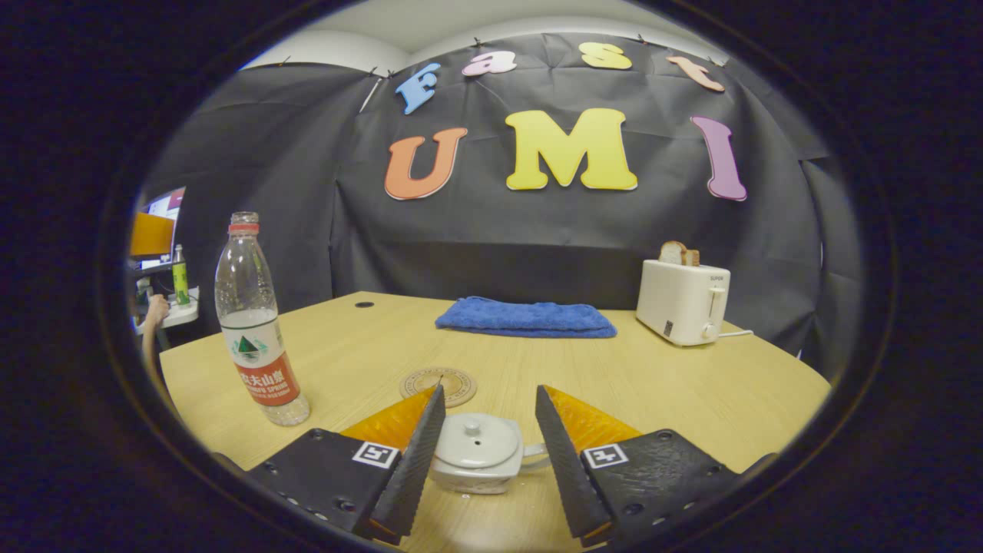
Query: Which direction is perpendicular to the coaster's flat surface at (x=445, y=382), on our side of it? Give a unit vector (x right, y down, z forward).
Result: (0.01, -0.99, -0.13)
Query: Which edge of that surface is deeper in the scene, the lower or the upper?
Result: The upper edge.
